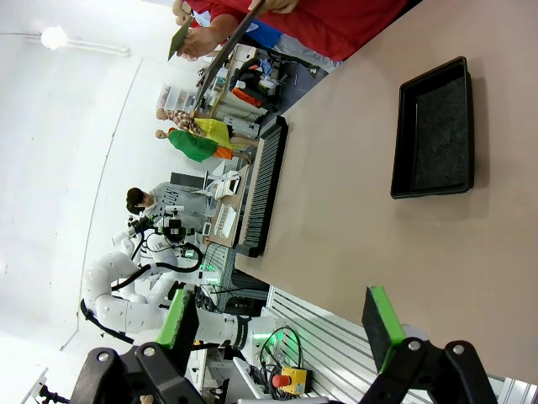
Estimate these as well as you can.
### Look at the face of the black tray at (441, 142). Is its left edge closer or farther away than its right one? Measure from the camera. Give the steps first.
Normal (right, down, forward): [-0.92, -0.24, -0.30]
Result: farther away

